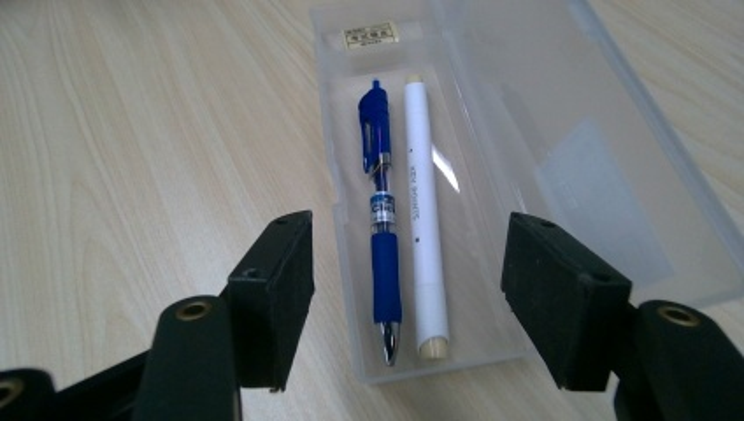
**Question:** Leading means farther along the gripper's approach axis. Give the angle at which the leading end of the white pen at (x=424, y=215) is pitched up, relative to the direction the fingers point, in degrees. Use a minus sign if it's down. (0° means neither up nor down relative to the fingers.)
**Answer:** 46

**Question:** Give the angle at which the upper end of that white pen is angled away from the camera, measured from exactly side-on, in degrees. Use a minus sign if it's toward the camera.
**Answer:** 29

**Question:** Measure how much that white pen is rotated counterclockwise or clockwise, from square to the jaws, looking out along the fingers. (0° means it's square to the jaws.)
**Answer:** 1° counterclockwise

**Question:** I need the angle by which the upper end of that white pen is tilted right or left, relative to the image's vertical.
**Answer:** 4° left

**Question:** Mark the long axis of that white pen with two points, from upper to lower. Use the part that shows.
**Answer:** (x=413, y=74) and (x=434, y=358)

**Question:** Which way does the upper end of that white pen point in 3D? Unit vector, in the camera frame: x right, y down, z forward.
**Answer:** x=-0.01, y=-0.89, z=0.45

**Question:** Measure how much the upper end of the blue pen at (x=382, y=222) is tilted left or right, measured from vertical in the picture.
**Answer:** 4° left

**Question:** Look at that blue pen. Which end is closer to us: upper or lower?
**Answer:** Lower

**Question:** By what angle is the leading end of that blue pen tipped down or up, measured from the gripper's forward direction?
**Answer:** 45° up

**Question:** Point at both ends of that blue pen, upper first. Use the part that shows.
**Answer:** (x=373, y=81) and (x=392, y=365)

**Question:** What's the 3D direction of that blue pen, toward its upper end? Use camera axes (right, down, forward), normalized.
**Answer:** x=-0.05, y=-0.89, z=0.46

